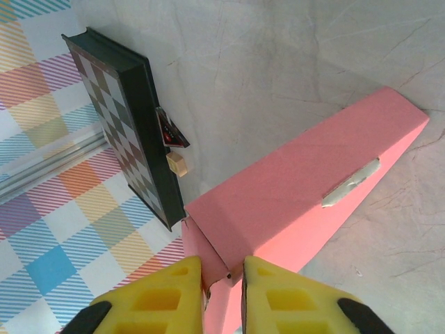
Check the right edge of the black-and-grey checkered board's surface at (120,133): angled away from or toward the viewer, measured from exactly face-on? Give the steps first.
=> Normal (right, down, forward): [-0.73, 0.51, -0.46]
Result: toward the viewer
